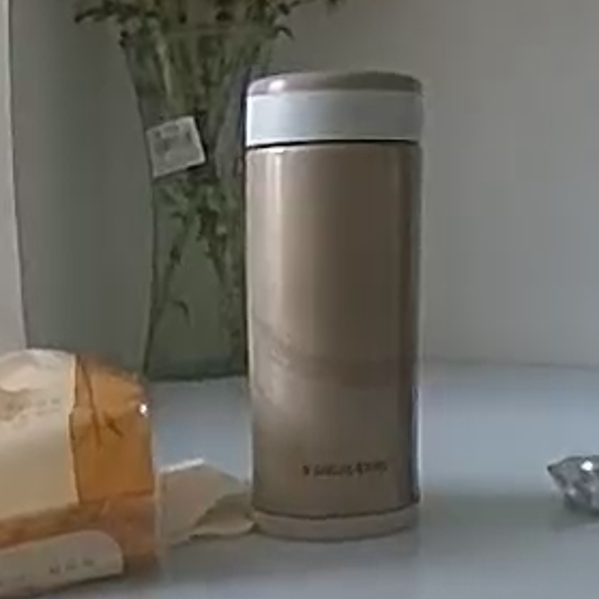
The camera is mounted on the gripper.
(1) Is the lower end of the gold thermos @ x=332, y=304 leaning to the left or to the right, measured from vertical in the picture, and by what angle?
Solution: 2° right
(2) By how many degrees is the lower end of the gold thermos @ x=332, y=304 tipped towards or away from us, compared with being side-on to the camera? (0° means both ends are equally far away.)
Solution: 4° away
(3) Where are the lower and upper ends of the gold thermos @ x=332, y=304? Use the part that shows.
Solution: x=341, y=540 and x=326, y=71
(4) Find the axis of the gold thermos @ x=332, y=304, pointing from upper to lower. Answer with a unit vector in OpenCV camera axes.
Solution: [0.05, 1.00, 0.06]
